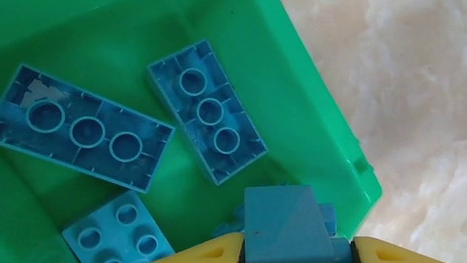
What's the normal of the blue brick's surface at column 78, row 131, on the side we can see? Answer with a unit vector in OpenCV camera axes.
[0.36, -0.05, -0.93]
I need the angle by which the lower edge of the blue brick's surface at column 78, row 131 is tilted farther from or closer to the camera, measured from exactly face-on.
3° closer to the camera
